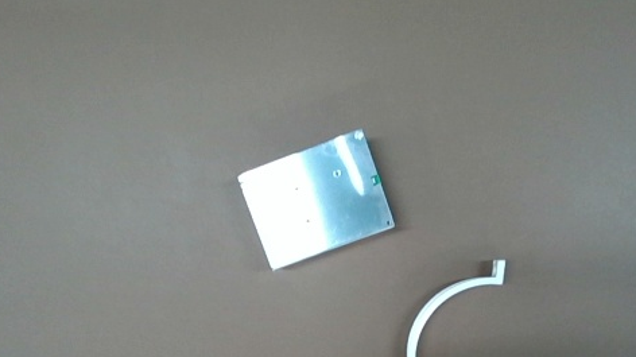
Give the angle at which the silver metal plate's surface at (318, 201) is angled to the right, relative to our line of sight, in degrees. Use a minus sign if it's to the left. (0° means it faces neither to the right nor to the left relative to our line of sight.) -5
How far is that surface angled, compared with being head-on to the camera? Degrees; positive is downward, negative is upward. -3
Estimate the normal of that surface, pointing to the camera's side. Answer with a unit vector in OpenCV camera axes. x=-0.09, y=-0.10, z=-0.99
